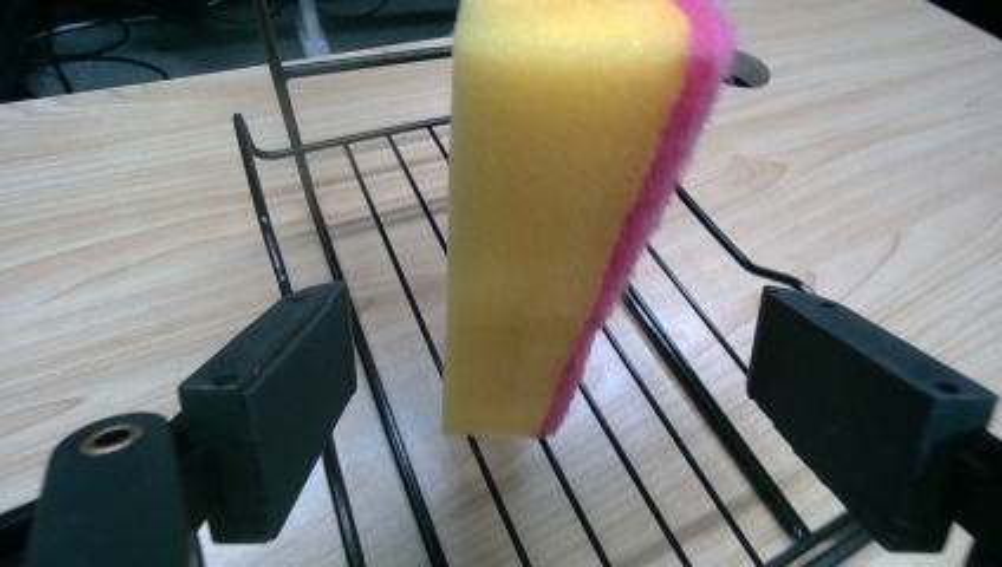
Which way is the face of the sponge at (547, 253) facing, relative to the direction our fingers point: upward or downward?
down
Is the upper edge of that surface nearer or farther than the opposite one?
nearer
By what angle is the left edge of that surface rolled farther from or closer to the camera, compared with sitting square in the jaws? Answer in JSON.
{"direction": "farther", "degrees": 8}
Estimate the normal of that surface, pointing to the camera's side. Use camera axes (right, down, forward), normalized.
[-0.13, 0.77, -0.62]
